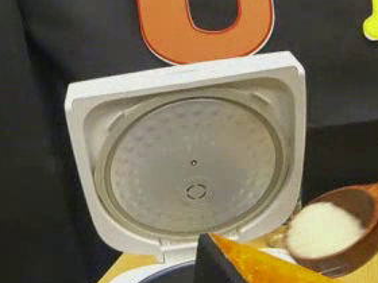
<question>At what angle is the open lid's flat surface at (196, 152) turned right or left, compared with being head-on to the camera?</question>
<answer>right by 7 degrees</answer>
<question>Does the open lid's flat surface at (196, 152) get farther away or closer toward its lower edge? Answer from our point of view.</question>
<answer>farther away</answer>
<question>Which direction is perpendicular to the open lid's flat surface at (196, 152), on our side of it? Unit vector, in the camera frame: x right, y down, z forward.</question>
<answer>[0.09, 0.57, -0.82]</answer>
